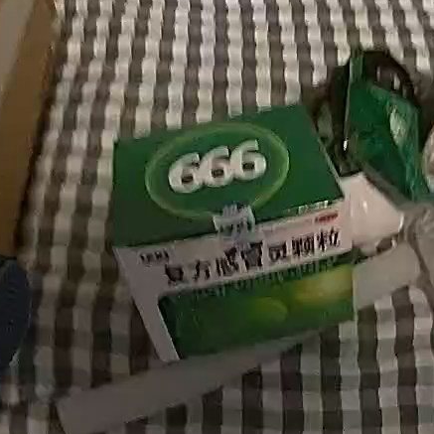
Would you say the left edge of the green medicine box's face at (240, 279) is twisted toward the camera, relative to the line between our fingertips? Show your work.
Normal (right, down, forward): (0.10, 0.64, -0.76)
Line between the fingertips: (1.00, 0.01, -0.09)
Result: yes
